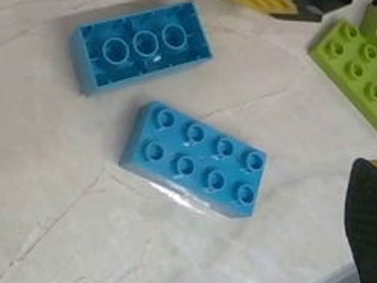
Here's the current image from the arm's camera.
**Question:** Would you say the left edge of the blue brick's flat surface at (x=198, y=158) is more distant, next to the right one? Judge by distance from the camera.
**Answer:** No

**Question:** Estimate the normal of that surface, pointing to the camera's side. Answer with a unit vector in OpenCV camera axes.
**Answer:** (0.38, -0.12, -0.92)

